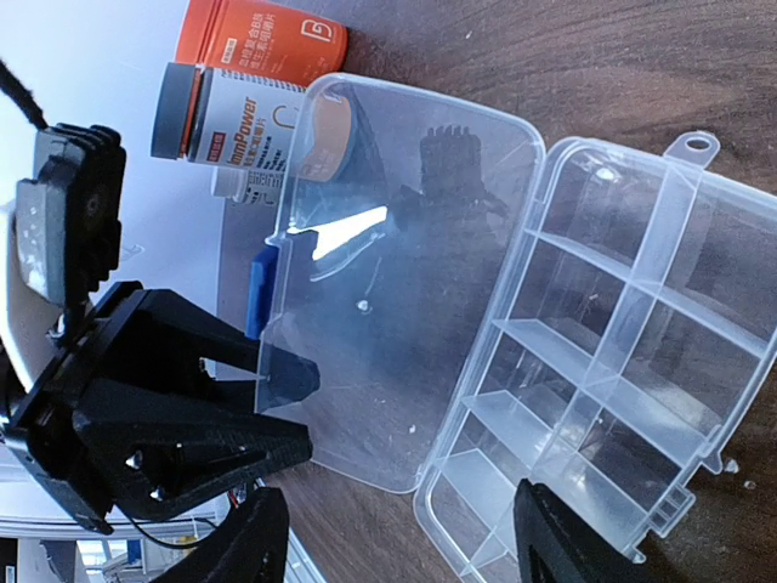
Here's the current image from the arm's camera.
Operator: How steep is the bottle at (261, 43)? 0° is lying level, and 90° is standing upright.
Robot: 82 degrees
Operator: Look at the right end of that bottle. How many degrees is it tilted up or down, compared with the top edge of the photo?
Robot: Down by 5 degrees
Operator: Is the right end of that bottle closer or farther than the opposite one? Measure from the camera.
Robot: Farther
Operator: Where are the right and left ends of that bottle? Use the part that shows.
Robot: (345, 54) and (177, 38)
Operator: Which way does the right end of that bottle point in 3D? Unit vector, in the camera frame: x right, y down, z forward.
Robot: (0.89, -0.06, 0.46)
